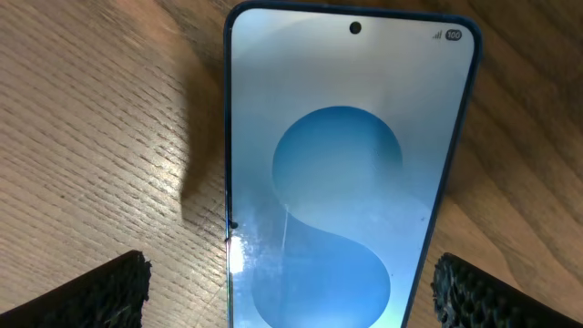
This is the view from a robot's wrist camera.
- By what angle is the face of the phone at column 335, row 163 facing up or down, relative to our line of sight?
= Down by 20°
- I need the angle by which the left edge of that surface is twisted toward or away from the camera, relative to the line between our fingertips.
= 0°
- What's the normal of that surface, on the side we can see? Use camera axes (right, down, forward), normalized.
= (-0.01, 0.35, -0.94)
